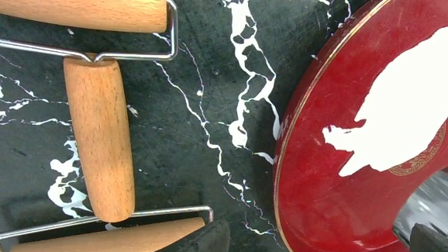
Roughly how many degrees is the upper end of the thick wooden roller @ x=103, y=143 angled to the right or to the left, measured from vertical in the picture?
8 degrees left.

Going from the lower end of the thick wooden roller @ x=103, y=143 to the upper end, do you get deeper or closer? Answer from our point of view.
Closer.

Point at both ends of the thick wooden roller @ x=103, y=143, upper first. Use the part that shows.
x=91, y=59 and x=114, y=222

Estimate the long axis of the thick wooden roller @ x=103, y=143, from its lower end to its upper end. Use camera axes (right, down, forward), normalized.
(0.08, -0.91, -0.41)

